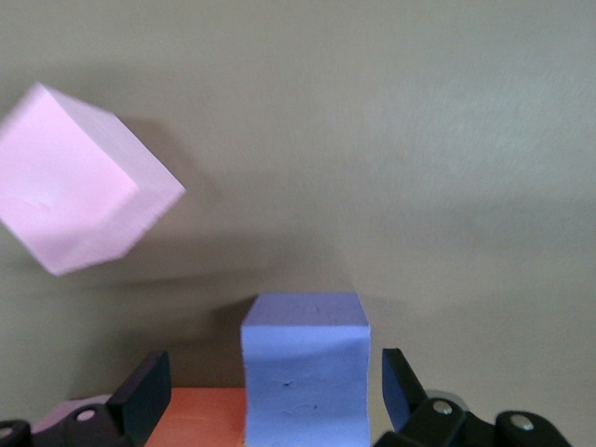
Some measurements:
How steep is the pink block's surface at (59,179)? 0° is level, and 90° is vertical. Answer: 1 degree
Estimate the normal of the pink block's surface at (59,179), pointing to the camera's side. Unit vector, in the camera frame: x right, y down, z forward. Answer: (-0.03, 0.08, -1.00)
